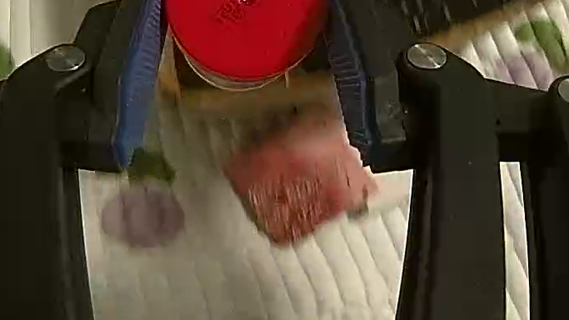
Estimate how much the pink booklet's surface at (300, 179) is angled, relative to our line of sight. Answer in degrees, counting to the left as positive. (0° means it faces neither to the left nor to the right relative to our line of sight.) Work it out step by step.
Normal (right, down, forward): [-0.12, 0.01, -0.99]
Result: 5
